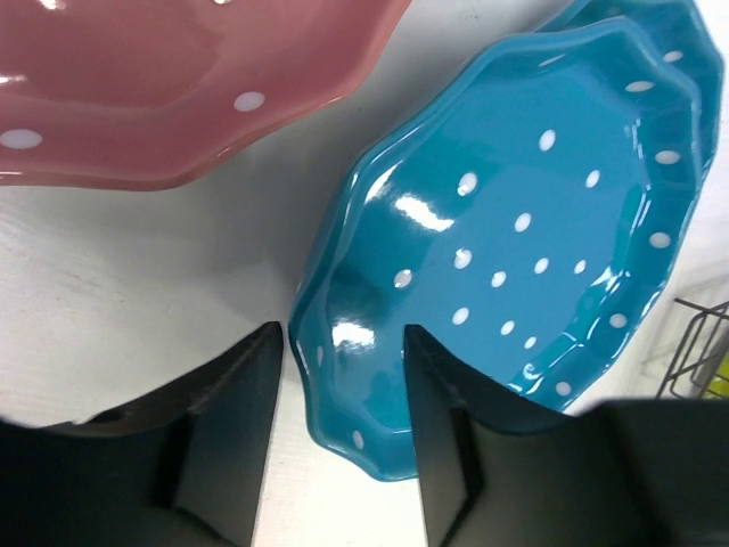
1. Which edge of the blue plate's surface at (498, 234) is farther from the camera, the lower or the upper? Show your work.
Normal (right, down, forward): x=0.44, y=0.44, z=-0.78
Result: the lower edge
